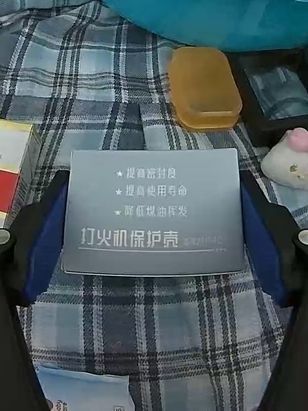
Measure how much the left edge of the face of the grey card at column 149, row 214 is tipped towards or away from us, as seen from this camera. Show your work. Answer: Normal (right, down, forward): (0.00, -0.24, -0.97)
Result: away from us by 1 deg
